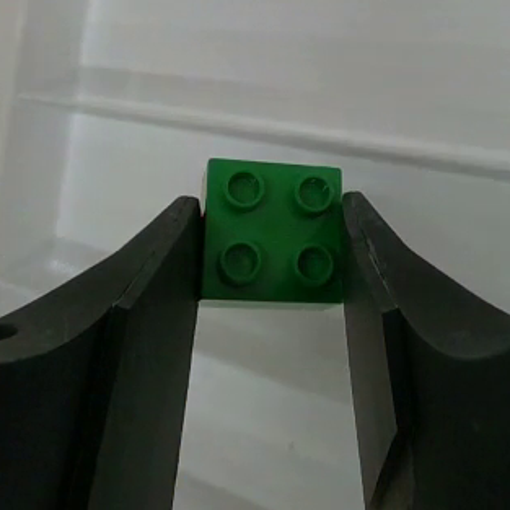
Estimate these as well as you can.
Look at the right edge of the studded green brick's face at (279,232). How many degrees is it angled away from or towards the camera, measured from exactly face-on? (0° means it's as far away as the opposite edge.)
away from the camera by 7°

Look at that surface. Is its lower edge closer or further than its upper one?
closer

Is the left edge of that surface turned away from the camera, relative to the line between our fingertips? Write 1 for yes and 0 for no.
0

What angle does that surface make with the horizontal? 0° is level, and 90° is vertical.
38°

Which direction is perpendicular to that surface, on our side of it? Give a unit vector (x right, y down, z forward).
x=0.08, y=-0.17, z=-0.98

